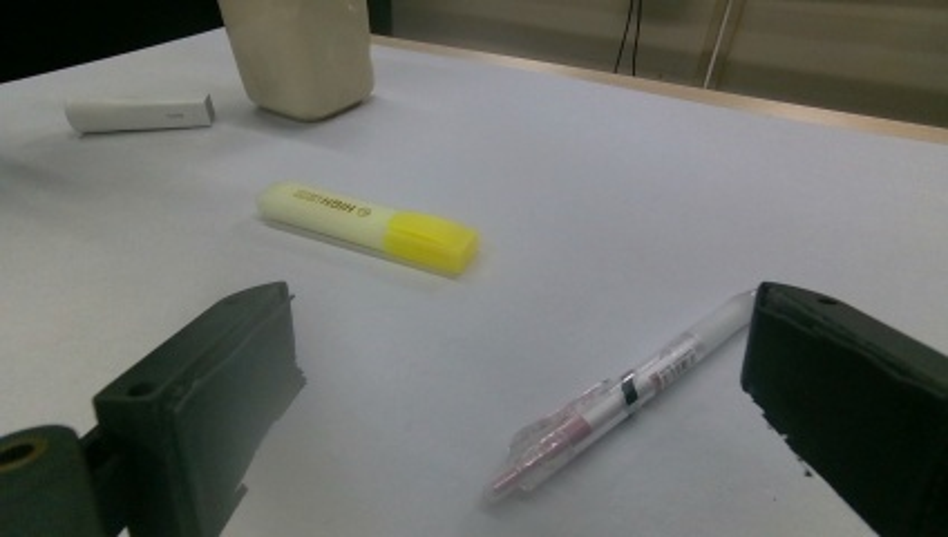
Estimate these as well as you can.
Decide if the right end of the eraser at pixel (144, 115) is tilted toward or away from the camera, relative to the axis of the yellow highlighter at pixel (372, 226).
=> away from the camera
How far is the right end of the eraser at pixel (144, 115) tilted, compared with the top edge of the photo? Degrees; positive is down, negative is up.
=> -2
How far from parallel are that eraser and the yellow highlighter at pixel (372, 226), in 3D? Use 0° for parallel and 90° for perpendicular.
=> 33°
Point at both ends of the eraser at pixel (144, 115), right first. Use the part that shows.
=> (212, 113) and (66, 117)
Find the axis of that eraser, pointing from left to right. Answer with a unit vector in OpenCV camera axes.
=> (0.99, -0.07, 0.14)
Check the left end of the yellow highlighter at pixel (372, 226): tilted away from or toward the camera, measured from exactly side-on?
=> away from the camera
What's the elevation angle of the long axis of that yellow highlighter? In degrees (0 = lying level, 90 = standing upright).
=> 1°
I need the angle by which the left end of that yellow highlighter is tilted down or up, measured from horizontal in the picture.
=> up by 17°
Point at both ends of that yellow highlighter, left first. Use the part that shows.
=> (259, 192) and (475, 257)
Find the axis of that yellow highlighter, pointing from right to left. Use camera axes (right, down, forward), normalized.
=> (-0.91, -0.28, 0.31)
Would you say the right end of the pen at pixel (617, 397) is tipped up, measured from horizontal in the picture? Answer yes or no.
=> yes
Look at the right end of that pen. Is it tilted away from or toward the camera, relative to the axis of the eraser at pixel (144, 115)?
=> away from the camera
